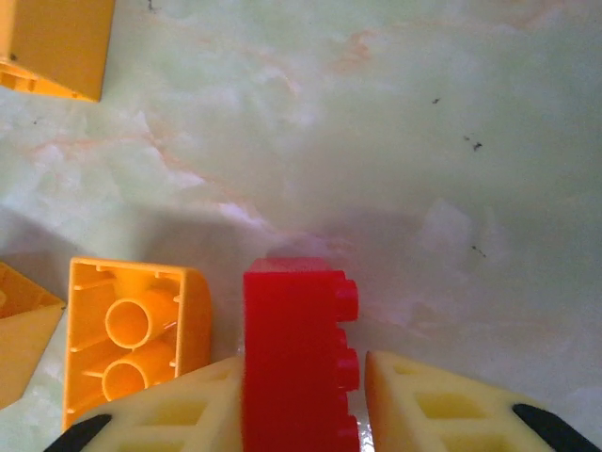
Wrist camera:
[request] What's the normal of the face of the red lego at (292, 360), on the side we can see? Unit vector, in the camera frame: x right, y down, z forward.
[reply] (-0.01, -0.09, -1.00)
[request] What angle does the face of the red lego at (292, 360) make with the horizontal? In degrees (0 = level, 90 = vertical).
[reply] 10 degrees
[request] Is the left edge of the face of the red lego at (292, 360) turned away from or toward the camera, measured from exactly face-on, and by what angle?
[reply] 2 degrees away
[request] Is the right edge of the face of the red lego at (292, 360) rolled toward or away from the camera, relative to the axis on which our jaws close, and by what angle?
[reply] 1 degree away
